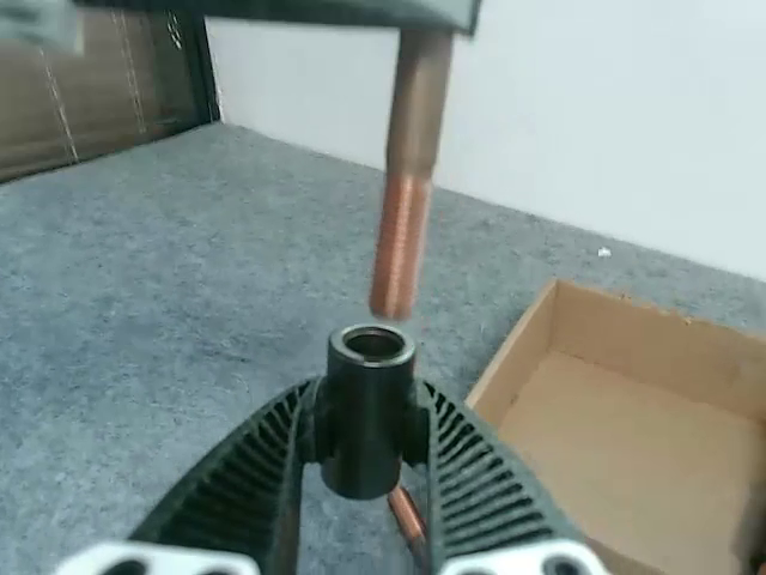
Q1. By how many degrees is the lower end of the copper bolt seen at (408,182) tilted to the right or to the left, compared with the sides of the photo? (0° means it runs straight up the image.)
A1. 8° to the left

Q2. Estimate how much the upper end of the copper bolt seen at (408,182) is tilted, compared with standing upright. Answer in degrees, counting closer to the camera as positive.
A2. -17

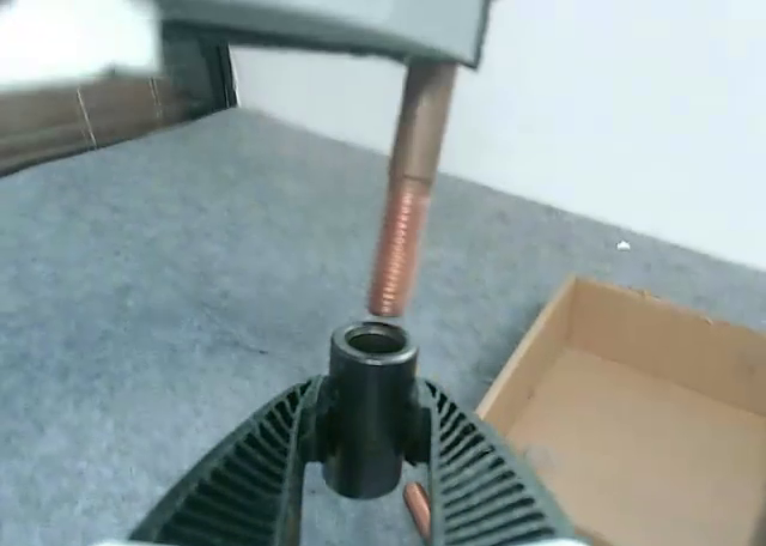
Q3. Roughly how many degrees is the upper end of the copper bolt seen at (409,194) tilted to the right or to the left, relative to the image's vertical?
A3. 11° to the right

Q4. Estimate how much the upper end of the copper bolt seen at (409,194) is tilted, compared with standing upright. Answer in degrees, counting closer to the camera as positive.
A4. -27

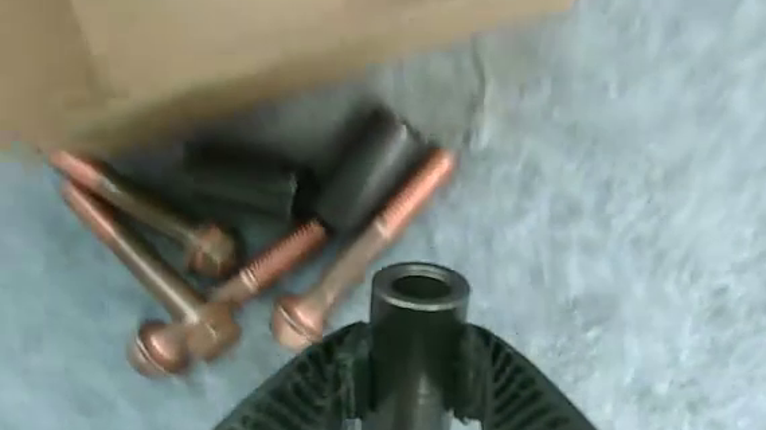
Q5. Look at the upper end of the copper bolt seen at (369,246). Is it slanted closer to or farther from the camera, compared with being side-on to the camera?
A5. Closer to the camera

